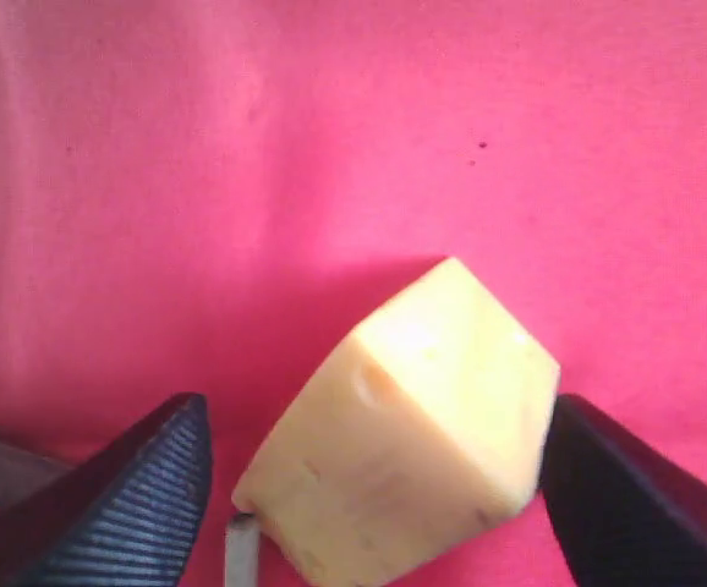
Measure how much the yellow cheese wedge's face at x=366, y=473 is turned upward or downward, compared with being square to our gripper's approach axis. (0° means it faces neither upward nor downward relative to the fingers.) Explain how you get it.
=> Normal (right, down, forward): (-0.58, 0.42, -0.70)
Fingers: (0.02, -0.39, 0.92)
Result: 9° down
